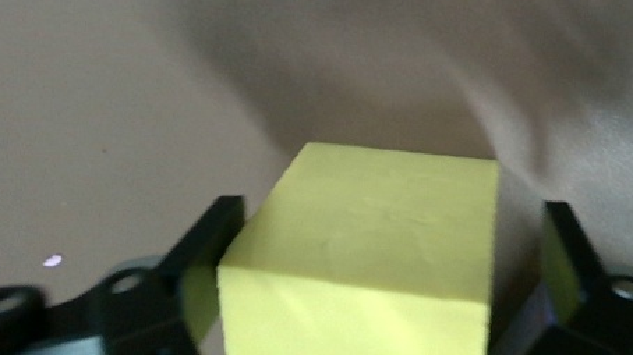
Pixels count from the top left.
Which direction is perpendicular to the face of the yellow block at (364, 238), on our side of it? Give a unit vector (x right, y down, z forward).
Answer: [-0.11, -0.84, -0.53]
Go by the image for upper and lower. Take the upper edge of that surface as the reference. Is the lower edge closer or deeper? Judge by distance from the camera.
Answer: Closer
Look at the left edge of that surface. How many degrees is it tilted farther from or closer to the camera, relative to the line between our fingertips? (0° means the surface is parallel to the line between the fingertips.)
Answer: Farther by 1 degree
